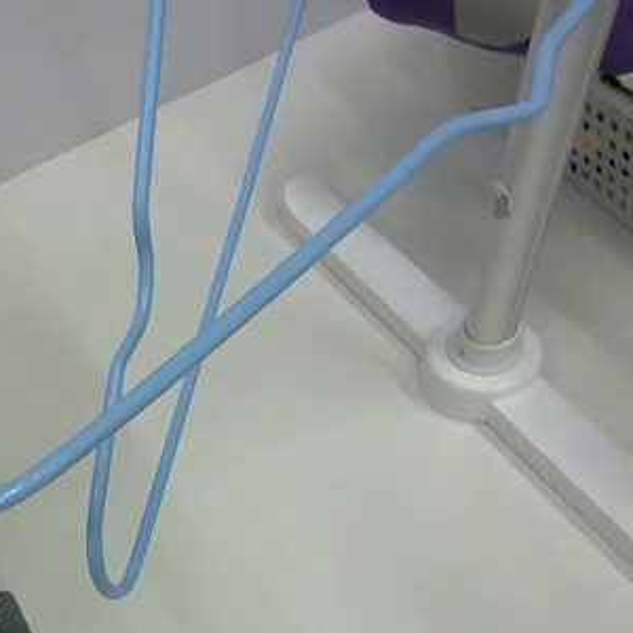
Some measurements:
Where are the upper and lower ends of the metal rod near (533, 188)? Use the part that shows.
(597, 1) and (482, 346)

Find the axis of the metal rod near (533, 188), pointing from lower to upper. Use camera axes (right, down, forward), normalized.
(0.01, -0.65, -0.76)

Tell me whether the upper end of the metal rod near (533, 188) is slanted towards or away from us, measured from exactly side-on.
towards

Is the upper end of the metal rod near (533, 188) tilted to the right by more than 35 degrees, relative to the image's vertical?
no

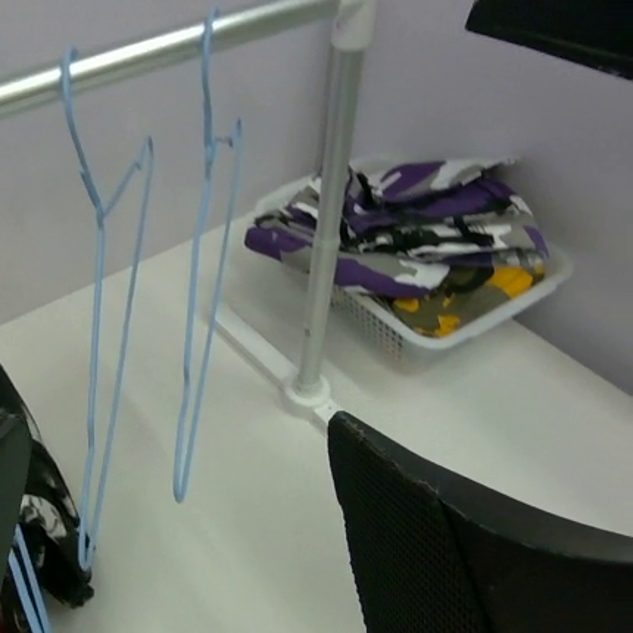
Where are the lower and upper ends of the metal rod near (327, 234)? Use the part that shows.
(306, 397) and (349, 50)

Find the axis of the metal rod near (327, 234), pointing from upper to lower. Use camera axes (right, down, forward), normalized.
(-0.08, 0.68, 0.72)

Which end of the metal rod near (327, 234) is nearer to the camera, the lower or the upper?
upper

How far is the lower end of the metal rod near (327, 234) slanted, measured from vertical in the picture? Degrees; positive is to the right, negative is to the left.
-7

